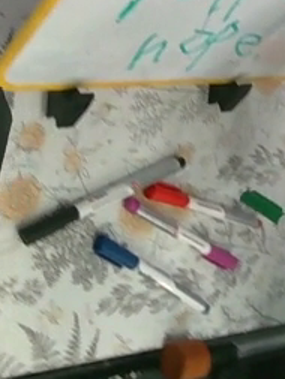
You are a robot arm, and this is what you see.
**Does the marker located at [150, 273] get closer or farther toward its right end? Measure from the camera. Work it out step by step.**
Ends: right [208, 308]; left [94, 239]
Axis, left to right (right, down, forward): [0.60, 0.43, 0.67]
Result: Farther.

